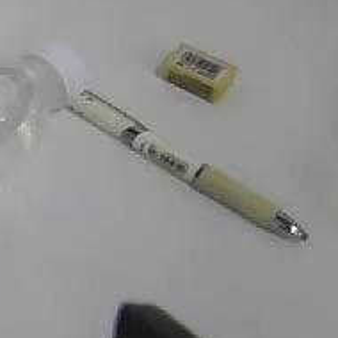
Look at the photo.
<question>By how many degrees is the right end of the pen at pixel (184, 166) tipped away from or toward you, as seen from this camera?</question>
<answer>Toward me by 12 degrees</answer>
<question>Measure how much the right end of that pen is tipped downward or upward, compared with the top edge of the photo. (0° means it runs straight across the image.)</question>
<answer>Downward by 31 degrees</answer>
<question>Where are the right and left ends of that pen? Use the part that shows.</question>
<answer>(306, 240) and (74, 99)</answer>
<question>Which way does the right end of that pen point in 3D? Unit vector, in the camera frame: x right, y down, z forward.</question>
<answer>(0.82, 0.53, -0.22)</answer>
